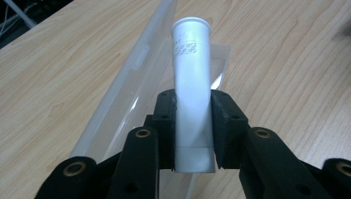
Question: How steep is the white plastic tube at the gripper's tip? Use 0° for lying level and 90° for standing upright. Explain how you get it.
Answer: Ends: upper x=191, y=17; lower x=193, y=172
Axis, lower to upper (right, down, forward): (0.01, -0.97, 0.24)
Up: (-0.17, -0.49, -0.86)
Result: 15 degrees

